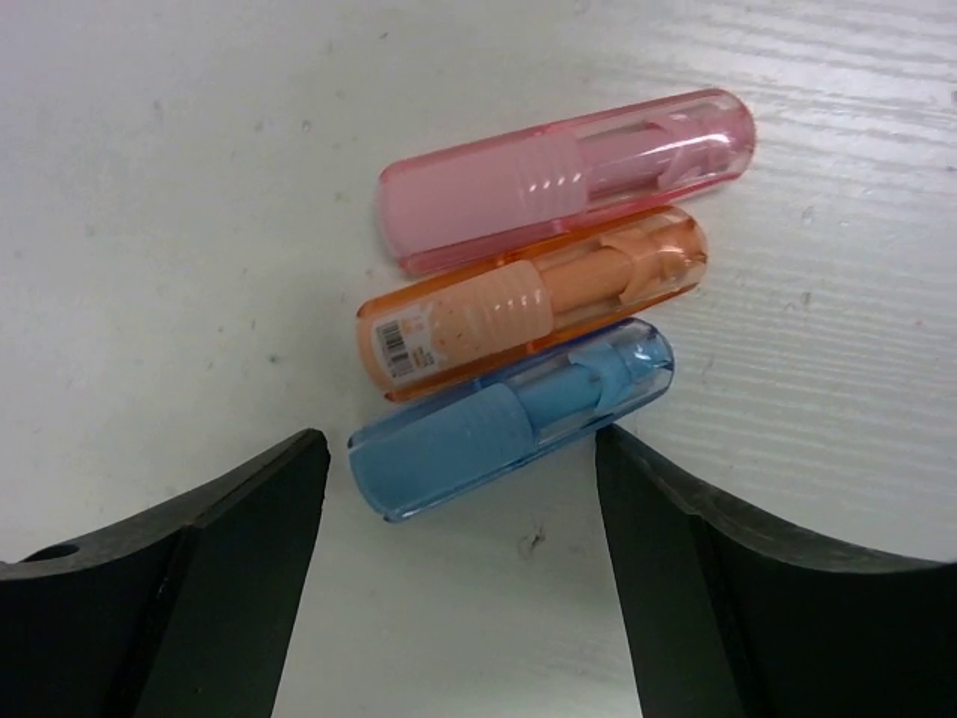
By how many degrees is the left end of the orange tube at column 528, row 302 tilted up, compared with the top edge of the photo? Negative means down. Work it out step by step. Ends: left column 364, row 365; right column 703, row 235
Result: -21
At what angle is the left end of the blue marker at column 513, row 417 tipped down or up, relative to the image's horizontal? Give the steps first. Ends: left column 358, row 485; right column 669, row 347
Result: 24° down
